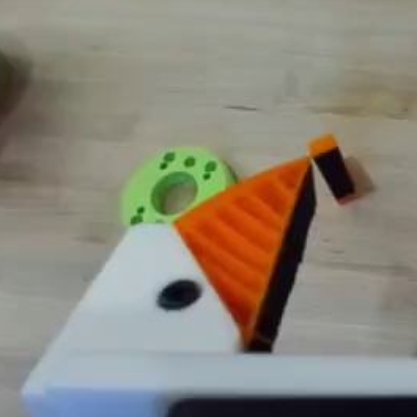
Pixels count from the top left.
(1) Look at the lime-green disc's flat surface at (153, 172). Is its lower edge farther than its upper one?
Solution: nope
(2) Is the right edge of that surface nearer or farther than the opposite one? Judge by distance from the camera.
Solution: nearer
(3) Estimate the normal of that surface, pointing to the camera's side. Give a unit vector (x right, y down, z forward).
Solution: x=-0.39, y=-0.36, z=-0.85
